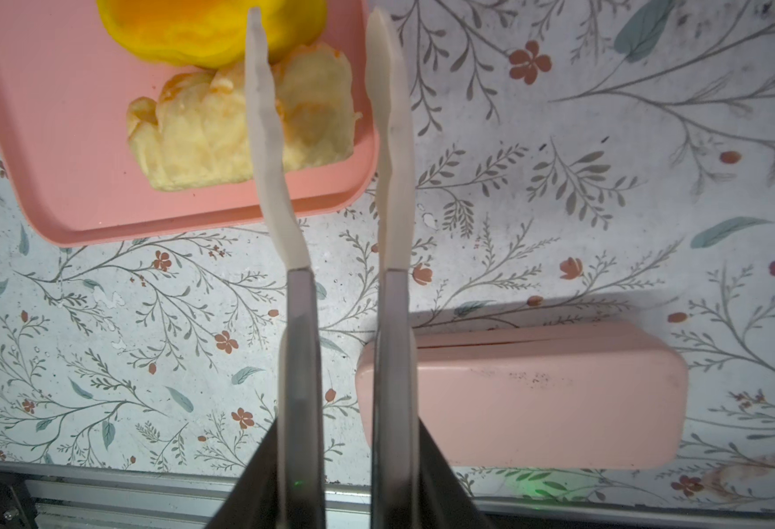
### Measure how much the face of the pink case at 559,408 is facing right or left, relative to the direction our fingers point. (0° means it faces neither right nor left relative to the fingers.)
12 degrees left

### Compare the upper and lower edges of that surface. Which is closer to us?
the upper edge

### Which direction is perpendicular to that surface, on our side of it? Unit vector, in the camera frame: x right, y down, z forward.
x=-0.07, y=0.30, z=-0.95

